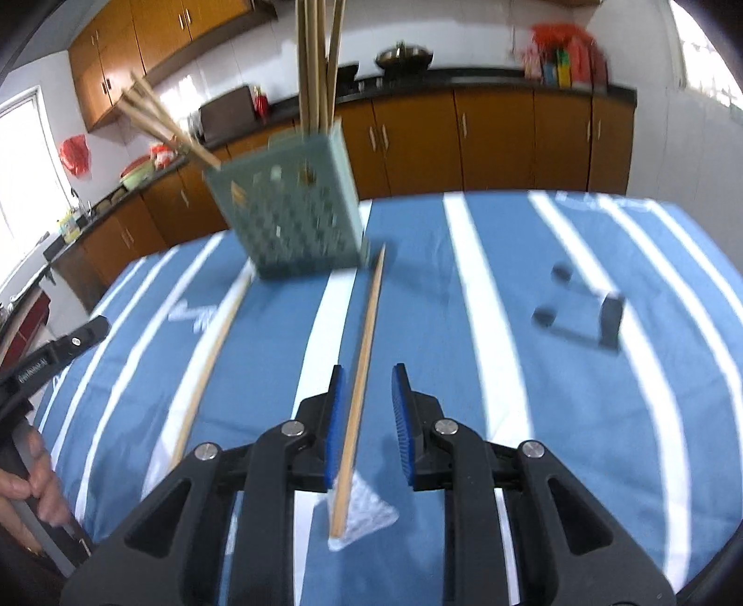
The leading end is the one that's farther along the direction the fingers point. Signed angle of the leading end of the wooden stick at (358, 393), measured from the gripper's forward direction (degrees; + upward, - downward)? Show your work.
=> Ends: upper (382, 245); lower (335, 538)
Axis, lower to upper (right, down, forward): [0.12, -0.71, 0.69]
Fingers: [-0.01, -0.25, 0.97]
Result: 31
